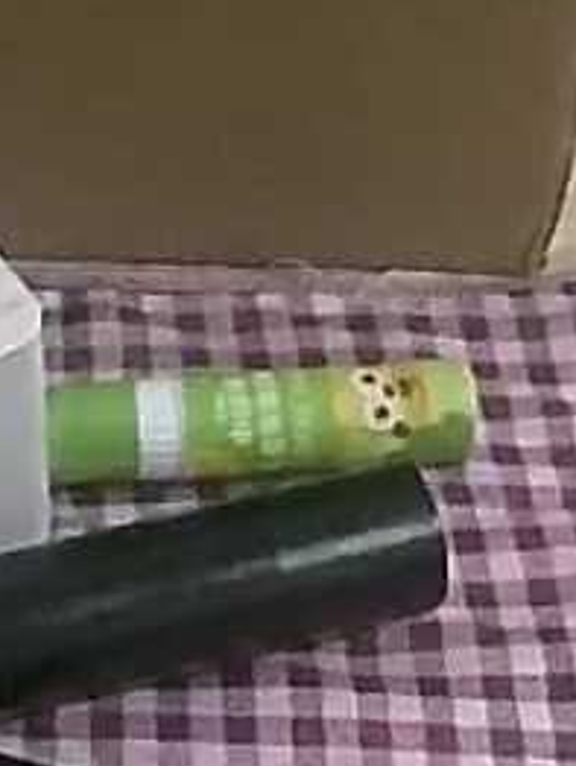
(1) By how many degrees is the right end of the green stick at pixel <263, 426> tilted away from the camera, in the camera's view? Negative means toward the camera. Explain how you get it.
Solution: Ends: right <480, 409>; left <46, 444>
Axis, left to right (right, down, forward): x=0.99, y=-0.08, z=0.12
Result: 6
